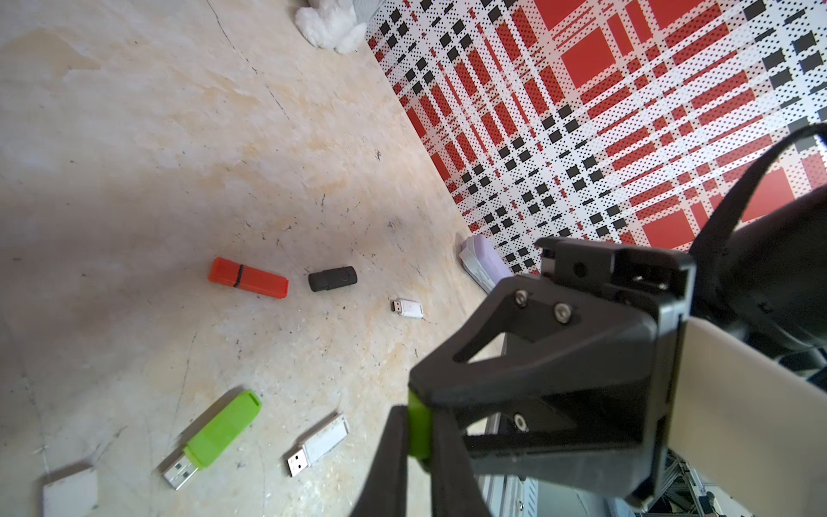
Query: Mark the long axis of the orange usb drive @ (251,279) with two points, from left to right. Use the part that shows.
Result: (211,268) and (288,290)
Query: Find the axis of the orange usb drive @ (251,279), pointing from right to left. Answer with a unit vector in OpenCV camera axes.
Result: x=-0.68, y=-0.33, z=-0.65
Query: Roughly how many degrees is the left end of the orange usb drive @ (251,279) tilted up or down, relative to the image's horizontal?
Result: 16° up
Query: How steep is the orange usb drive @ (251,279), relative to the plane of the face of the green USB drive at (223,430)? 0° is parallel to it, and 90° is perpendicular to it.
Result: 3°
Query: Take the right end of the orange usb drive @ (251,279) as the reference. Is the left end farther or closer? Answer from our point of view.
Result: Closer
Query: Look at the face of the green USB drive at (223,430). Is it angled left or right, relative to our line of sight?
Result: Right
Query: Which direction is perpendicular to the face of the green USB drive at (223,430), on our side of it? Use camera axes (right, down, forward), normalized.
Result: x=0.76, y=-0.36, z=-0.53
